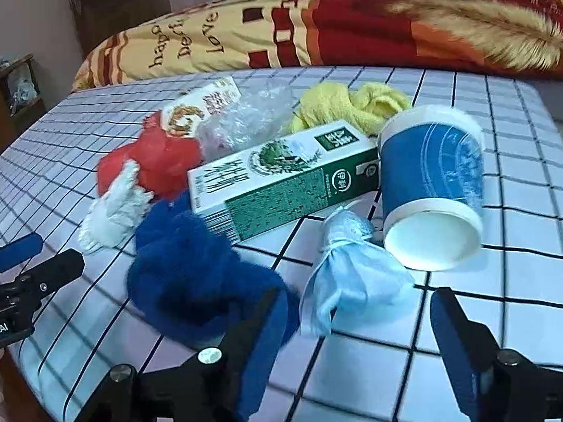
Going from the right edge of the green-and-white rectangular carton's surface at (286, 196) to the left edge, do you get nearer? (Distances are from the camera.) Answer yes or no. yes
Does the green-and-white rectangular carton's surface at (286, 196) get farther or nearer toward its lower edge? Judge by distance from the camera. farther
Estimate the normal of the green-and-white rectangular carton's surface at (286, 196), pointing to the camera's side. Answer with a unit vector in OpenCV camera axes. (0.31, 0.54, -0.78)
